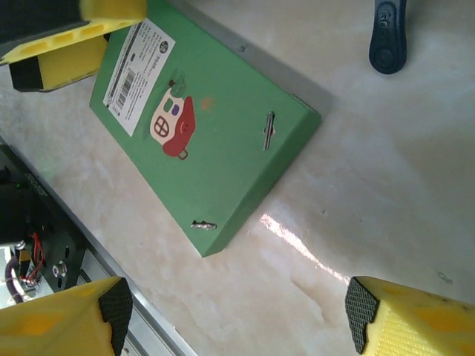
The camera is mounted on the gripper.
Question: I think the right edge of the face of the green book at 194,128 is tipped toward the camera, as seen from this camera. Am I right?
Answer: yes

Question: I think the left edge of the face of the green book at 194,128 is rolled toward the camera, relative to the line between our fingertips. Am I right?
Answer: no

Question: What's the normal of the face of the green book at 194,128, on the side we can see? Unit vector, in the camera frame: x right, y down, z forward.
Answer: x=-0.55, y=0.03, z=-0.83

